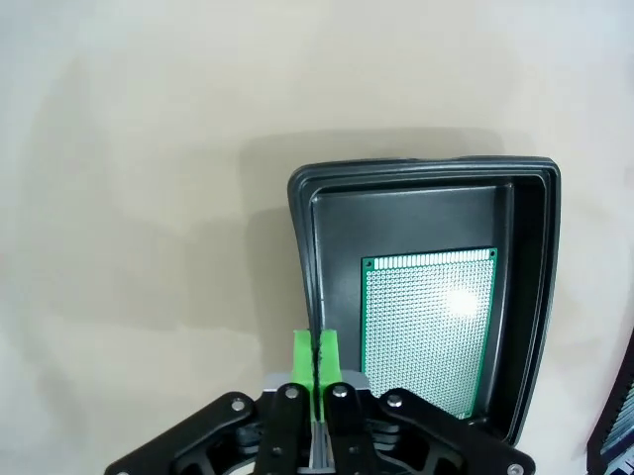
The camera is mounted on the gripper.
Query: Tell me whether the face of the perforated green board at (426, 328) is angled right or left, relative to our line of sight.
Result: Right.
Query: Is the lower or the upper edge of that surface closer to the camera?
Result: The upper edge.
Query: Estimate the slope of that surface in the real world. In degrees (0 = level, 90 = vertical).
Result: 5 deg.
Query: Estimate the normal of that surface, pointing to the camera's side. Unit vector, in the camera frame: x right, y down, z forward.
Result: (0.12, 0.24, -0.96)
